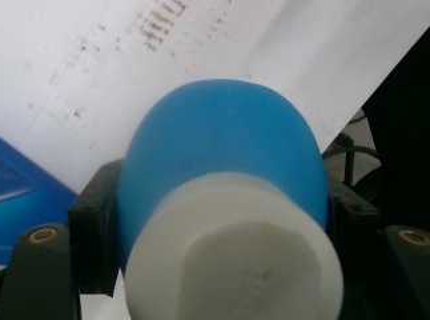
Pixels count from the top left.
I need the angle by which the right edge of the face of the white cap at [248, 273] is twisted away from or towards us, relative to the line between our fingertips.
0 degrees

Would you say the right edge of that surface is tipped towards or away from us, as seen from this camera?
away from us

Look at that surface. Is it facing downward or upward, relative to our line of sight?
downward

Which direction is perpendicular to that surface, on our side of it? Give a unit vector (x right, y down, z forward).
(0.11, 0.09, -0.99)

